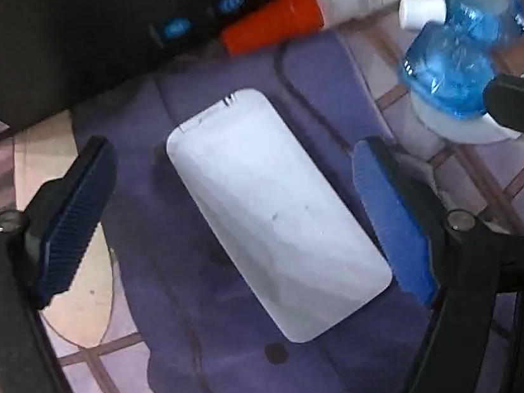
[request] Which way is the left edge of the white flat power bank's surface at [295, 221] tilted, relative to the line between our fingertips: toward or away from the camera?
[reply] away
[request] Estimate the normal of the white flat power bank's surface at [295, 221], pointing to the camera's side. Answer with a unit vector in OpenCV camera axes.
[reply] (-0.13, -0.04, -0.99)
